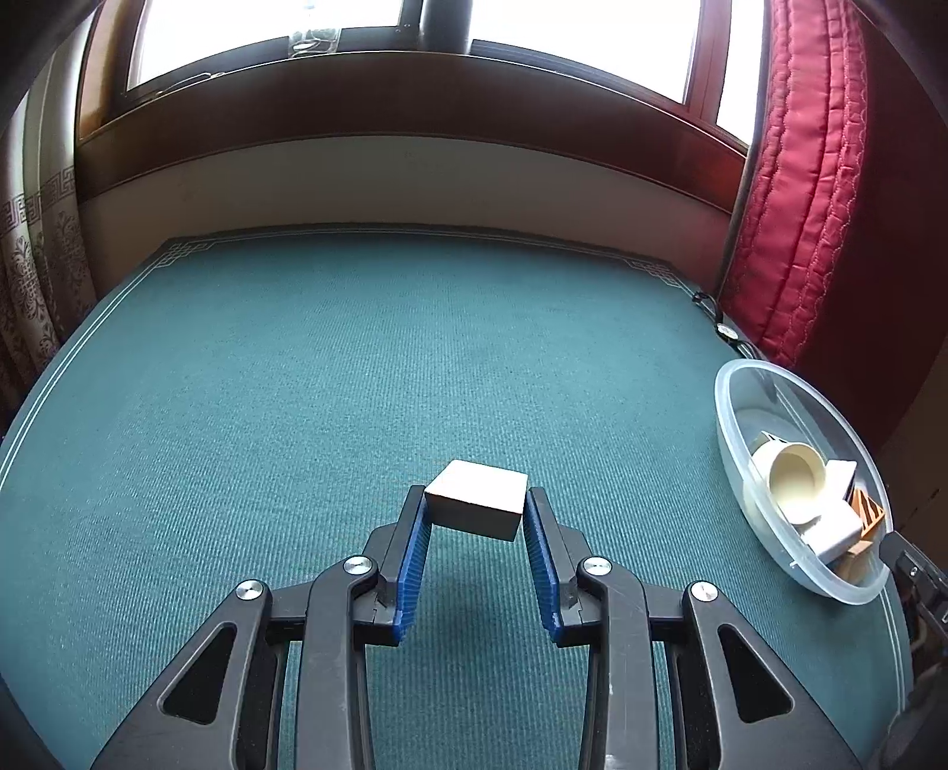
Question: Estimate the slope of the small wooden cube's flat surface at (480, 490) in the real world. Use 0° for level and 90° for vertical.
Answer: 27°

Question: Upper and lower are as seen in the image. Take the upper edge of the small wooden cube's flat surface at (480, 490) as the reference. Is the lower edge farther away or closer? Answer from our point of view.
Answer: closer

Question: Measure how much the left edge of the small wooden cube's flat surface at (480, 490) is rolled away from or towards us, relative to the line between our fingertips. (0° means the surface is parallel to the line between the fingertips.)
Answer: 5° towards

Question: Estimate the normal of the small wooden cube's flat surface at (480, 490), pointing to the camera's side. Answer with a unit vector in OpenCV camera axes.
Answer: x=0.10, y=-0.96, z=-0.27

